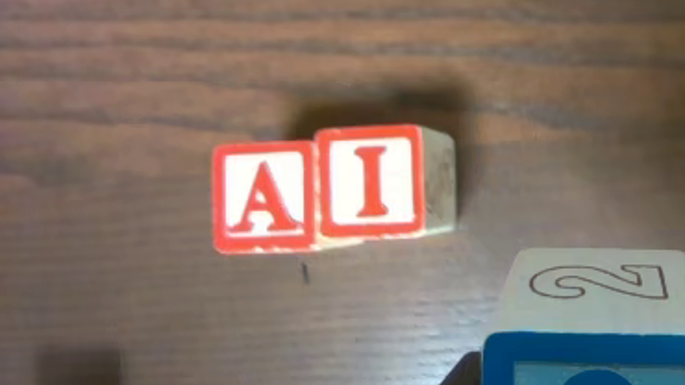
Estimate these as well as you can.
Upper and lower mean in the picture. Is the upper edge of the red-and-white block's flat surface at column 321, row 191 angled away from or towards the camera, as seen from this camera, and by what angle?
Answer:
1 degree away from the camera.
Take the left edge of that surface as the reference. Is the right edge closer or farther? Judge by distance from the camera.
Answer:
Closer.
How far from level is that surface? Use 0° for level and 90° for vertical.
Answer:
1 degree.
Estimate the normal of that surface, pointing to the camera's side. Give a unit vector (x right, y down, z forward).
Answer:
x=-0.45, y=-0.01, z=-0.89
